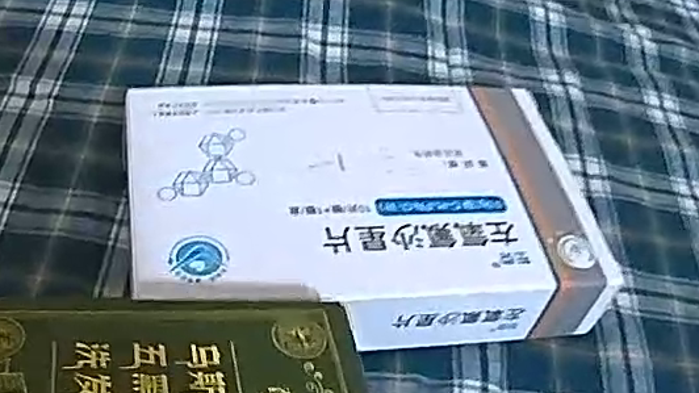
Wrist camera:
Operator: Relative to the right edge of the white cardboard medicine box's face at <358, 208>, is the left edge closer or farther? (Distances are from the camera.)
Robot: Closer.
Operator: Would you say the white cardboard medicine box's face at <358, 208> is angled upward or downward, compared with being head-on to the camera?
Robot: Up.
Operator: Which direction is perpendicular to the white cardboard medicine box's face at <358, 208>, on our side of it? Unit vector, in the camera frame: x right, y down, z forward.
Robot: x=0.17, y=-0.68, z=-0.71
